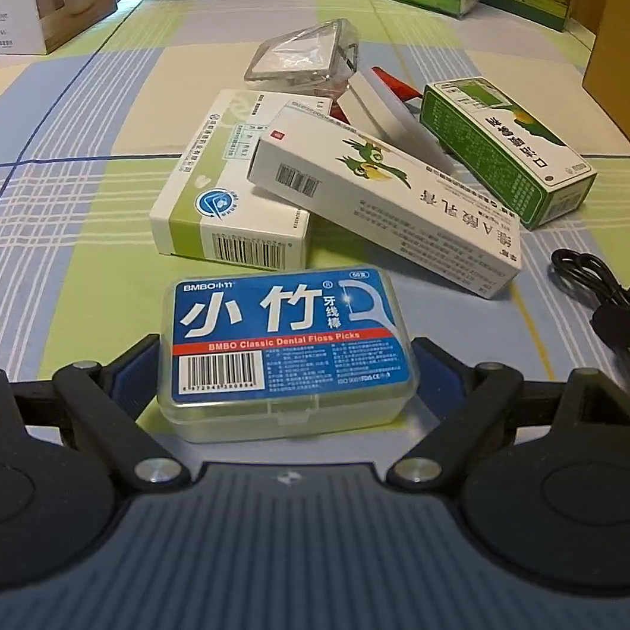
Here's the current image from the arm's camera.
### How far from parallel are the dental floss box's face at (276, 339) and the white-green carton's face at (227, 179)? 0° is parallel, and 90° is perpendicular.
1 deg.

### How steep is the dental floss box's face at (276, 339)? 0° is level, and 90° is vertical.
1 deg.

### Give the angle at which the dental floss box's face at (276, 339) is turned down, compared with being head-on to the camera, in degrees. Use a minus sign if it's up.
-30

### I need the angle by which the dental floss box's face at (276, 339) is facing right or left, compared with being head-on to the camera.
0 deg.

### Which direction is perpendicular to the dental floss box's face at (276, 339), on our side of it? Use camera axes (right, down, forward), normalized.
(0.07, -0.55, -0.83)

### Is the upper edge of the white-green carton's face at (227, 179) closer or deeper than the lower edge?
Deeper.

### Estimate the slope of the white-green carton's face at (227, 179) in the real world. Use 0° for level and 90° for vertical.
0 deg.

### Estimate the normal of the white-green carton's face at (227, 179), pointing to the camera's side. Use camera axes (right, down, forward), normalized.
(0.06, -0.53, -0.84)

